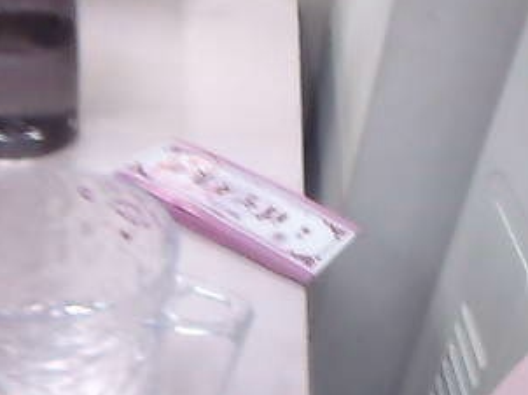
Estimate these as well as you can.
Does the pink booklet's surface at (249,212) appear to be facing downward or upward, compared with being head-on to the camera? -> Upward
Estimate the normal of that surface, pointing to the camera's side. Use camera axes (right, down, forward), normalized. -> [0.16, -0.80, -0.58]
